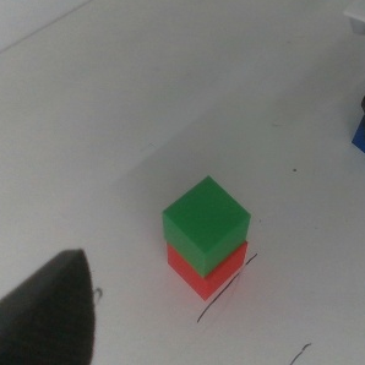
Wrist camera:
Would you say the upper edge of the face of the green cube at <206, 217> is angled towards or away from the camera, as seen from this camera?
Away
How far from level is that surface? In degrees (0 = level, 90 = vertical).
9 degrees
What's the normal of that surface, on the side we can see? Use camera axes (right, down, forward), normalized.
(-0.02, -0.39, -0.92)
